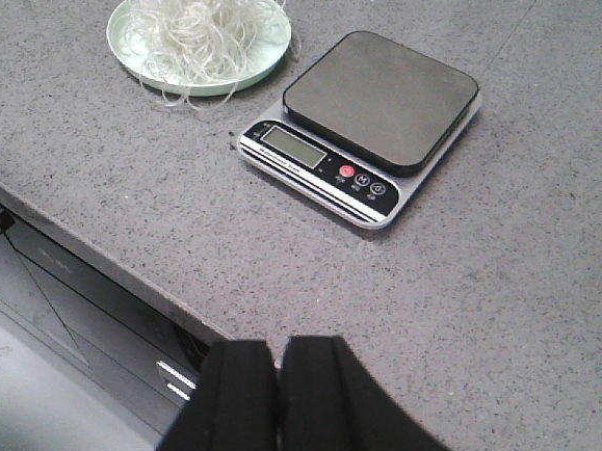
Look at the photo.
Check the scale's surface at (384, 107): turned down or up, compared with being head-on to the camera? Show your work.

Normal (right, down, forward): x=0.10, y=-0.58, z=-0.81
Result: up

